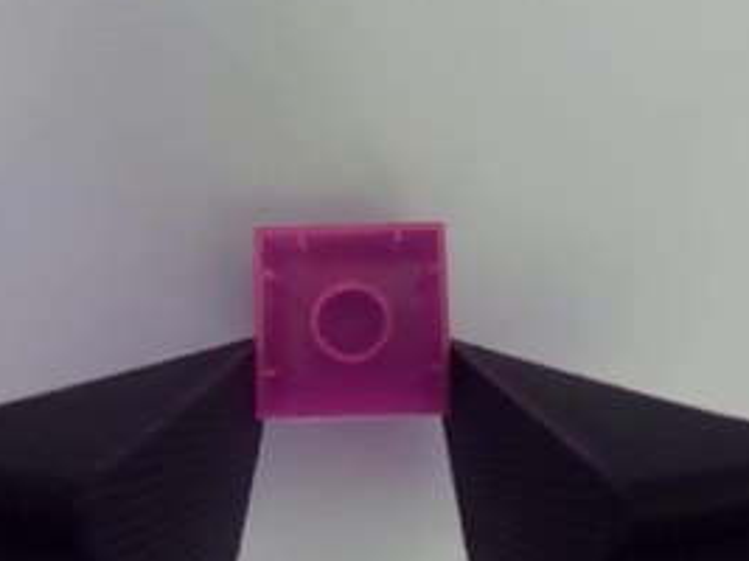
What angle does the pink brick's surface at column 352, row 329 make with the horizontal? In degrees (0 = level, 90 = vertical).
5 degrees
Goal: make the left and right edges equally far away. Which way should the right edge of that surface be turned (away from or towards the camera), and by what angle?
turn it 2 degrees away from the camera
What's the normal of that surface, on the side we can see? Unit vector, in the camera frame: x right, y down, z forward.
x=0.00, y=-0.04, z=-1.00
